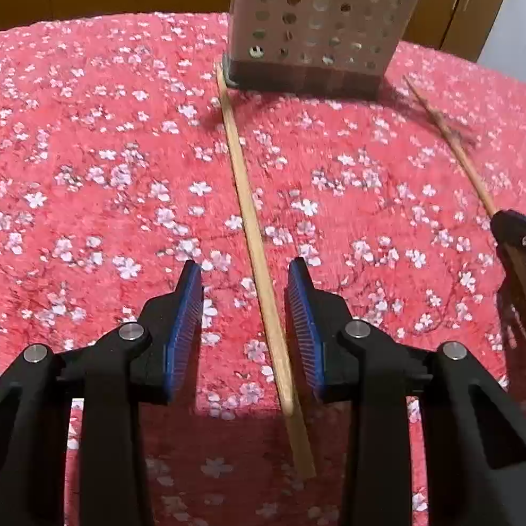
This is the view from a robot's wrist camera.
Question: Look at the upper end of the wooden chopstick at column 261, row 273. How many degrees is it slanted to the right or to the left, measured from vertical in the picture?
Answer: 12 degrees left.

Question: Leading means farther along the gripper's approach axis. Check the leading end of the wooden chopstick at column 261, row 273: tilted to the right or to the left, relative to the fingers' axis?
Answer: Left.

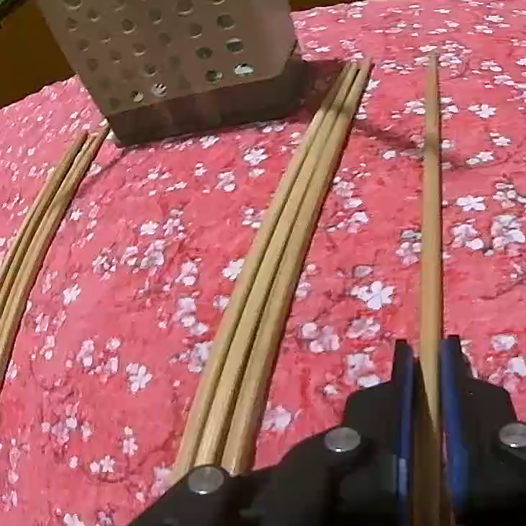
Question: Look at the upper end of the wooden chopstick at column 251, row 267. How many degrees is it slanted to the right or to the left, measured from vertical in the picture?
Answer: 22 degrees right.

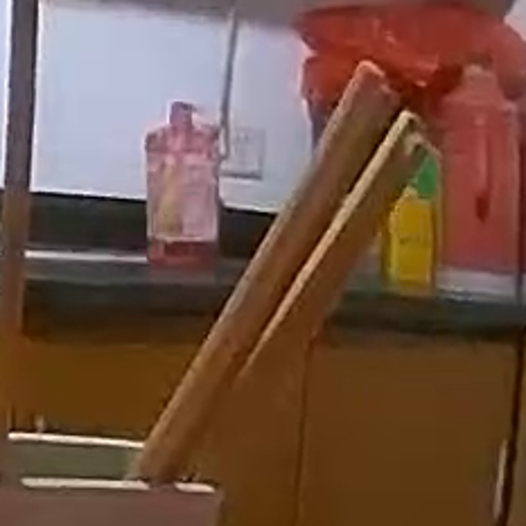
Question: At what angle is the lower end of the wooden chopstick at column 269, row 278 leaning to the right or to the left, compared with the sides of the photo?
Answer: 31 degrees left.

